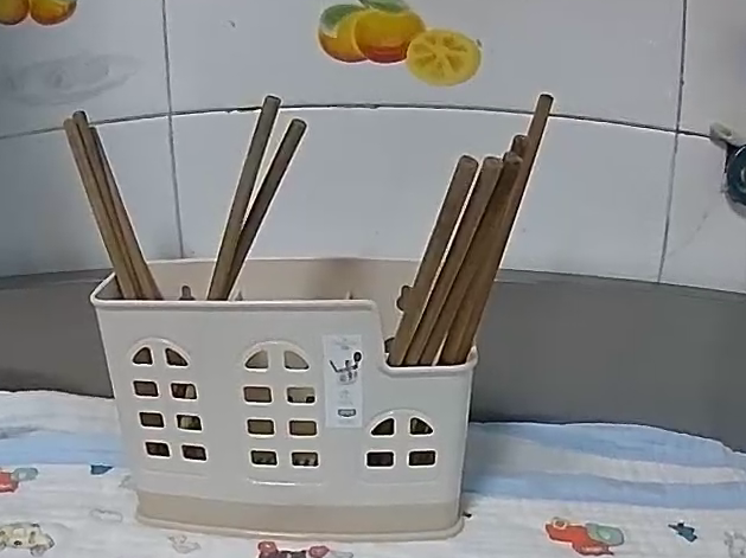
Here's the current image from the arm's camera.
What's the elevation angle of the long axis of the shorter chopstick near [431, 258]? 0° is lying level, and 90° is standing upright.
61°
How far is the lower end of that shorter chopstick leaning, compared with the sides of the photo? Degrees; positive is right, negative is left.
-21
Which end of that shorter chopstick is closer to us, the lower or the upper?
upper
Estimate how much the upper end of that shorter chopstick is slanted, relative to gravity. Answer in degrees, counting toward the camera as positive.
26
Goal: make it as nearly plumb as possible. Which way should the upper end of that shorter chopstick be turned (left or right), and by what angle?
turn it 16° left
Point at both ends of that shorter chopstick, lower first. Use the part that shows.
[391, 361] and [471, 157]
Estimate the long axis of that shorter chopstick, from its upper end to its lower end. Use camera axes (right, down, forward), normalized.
[-0.21, 0.69, 0.69]
